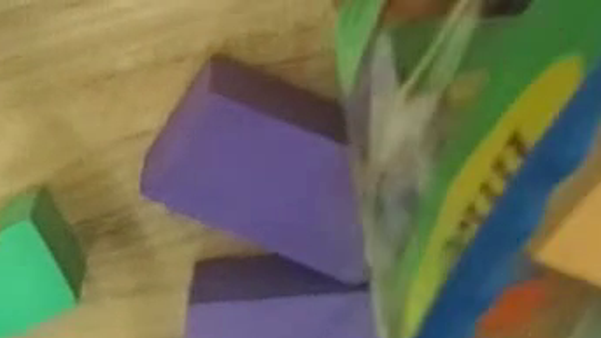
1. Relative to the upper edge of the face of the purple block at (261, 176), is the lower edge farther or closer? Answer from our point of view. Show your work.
Normal (right, down, forward): x=-0.01, y=0.41, z=-0.91
Result: Farther.
